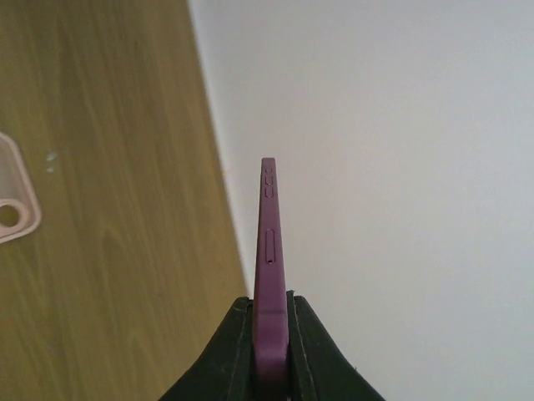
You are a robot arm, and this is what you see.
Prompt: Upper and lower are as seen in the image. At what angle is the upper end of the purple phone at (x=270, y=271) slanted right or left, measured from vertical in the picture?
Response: 1° left.

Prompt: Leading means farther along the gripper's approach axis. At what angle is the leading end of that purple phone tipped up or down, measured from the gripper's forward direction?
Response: 1° up.

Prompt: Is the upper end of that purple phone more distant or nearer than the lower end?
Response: More distant.

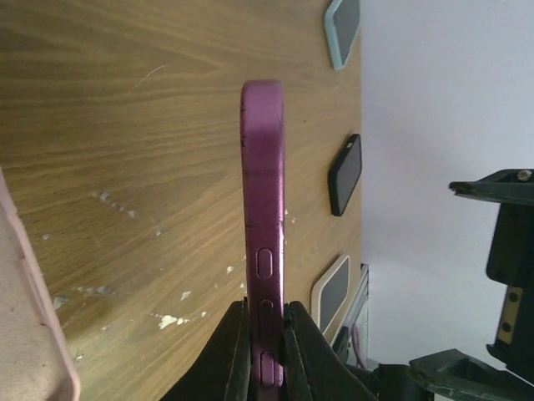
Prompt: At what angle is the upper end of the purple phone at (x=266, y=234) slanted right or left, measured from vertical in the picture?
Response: 0°.

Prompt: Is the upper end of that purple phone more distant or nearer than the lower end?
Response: Nearer.

